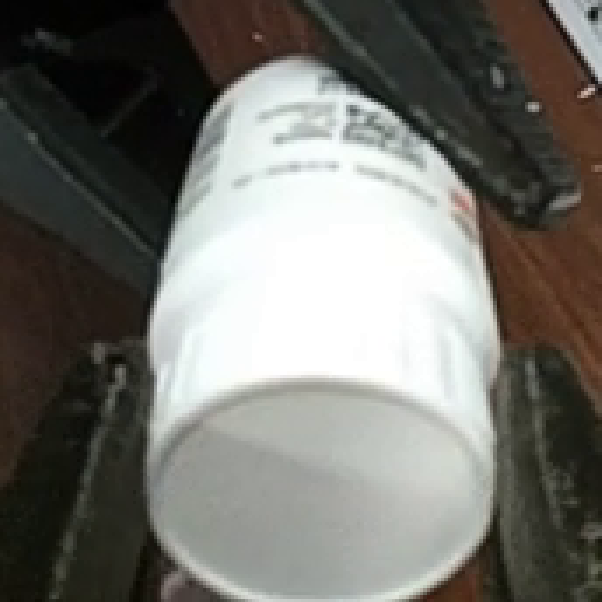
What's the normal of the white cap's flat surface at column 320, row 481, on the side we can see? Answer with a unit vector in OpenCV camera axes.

(-0.03, 0.54, -0.84)

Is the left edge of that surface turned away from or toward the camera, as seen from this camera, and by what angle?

1° away.

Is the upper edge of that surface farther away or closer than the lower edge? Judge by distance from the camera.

Closer.

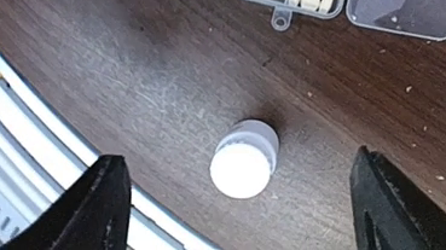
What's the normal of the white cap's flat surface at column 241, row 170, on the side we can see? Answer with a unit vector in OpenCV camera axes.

(-0.15, 0.13, -0.98)

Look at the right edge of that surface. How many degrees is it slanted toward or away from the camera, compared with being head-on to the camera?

7° toward.

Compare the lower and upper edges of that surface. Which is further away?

Lower.

